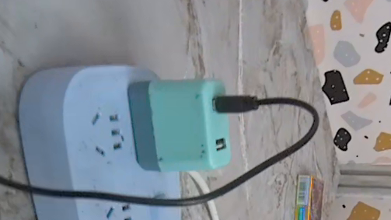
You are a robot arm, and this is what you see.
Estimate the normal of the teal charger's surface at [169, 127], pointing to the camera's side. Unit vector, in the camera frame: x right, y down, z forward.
x=-0.47, y=0.06, z=-0.88

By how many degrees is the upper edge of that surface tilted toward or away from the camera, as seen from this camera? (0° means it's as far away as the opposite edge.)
toward the camera by 6°

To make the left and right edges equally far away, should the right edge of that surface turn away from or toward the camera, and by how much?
turn it away from the camera by 31°

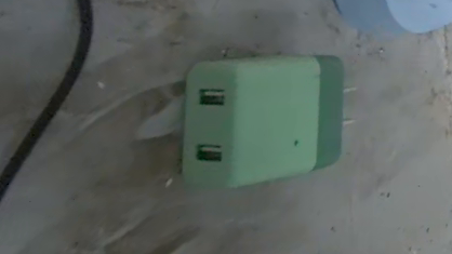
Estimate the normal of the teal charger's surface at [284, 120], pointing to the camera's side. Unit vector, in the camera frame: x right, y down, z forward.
x=0.59, y=0.06, z=-0.80

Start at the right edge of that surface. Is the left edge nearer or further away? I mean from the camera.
nearer

